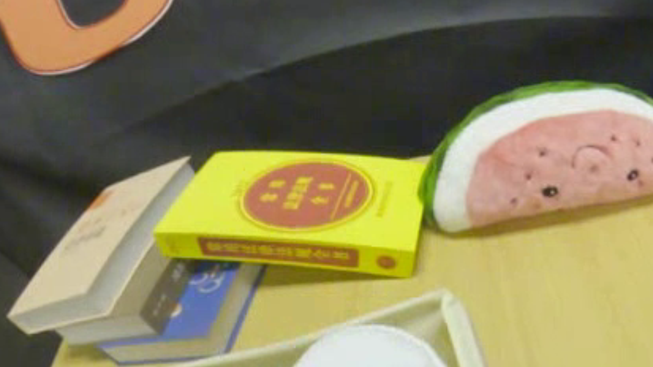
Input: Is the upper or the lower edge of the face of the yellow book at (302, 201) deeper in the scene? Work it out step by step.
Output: Normal (right, down, forward): x=-0.04, y=-0.81, z=-0.58
Result: the upper edge
